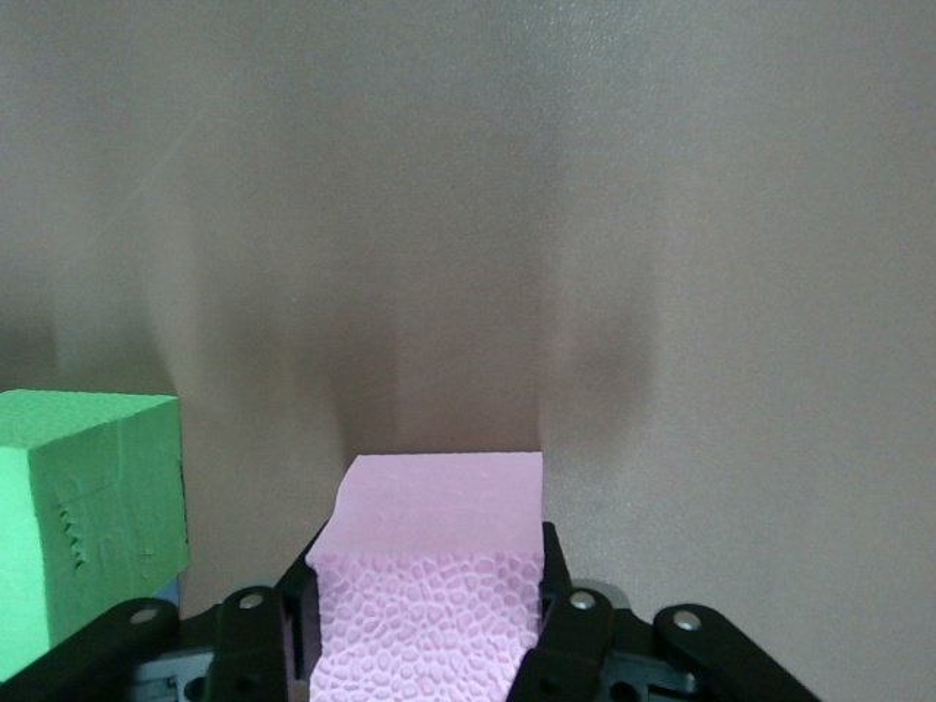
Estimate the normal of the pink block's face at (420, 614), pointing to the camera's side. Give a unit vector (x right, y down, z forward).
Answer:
[-0.07, 0.09, -0.99]
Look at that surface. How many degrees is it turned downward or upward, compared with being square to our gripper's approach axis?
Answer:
down by 1 deg
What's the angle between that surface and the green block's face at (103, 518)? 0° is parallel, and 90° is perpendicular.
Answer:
88 deg
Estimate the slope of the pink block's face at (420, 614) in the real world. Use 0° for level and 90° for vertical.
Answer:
2 deg
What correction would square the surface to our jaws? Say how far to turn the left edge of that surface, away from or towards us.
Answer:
turn it towards us by 3 deg
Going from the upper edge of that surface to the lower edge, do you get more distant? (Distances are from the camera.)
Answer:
yes
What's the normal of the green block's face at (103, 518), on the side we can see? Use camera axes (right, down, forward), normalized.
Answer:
[0.99, 0.02, -0.10]
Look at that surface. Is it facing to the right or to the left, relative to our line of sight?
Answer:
right
